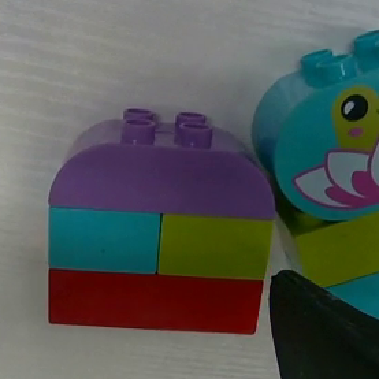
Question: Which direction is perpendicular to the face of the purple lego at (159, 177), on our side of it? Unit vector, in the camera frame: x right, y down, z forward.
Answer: (0.07, 0.26, -0.96)

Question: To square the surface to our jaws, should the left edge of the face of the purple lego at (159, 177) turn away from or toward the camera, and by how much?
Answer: Turn it 1° toward the camera

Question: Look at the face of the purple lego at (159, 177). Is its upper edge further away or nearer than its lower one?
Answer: Nearer

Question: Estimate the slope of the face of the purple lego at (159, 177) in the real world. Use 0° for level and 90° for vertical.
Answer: 4°

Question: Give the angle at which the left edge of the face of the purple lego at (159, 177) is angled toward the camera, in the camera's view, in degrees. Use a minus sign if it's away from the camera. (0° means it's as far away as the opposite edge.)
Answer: 1

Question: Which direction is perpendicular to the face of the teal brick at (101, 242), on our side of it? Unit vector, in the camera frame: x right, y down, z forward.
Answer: (0.07, 0.31, -0.95)

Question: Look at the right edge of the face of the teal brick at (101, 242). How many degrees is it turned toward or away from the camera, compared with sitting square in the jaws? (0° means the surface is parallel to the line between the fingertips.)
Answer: 1° toward

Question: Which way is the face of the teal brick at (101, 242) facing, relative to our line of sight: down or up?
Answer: Down

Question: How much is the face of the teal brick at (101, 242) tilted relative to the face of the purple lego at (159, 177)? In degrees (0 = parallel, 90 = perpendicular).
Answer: 3°

